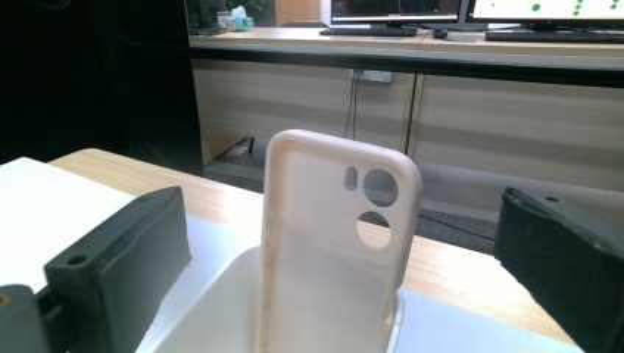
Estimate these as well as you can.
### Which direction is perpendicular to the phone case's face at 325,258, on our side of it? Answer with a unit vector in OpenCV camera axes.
x=-0.52, y=0.20, z=-0.83

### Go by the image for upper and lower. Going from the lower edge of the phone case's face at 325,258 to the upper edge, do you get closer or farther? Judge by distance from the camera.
Closer.

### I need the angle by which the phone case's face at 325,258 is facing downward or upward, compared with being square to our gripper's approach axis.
5 degrees up.

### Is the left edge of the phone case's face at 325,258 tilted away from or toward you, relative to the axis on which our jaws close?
Away.

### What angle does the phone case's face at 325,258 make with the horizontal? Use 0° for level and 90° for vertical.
72 degrees.

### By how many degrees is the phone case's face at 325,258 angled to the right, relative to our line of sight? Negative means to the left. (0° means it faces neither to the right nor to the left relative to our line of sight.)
-32

